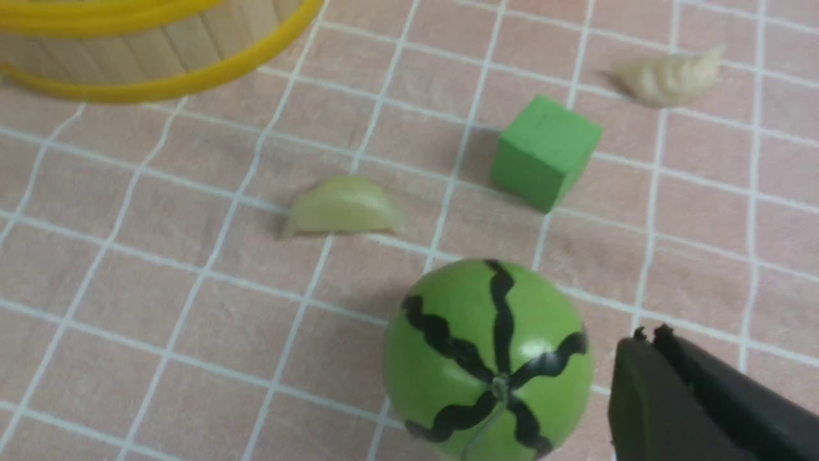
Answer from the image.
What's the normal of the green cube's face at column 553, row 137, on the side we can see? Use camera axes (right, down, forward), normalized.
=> [0.05, -0.52, -0.85]
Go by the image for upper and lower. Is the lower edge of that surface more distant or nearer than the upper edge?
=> Nearer
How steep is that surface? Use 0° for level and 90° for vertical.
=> 8 degrees
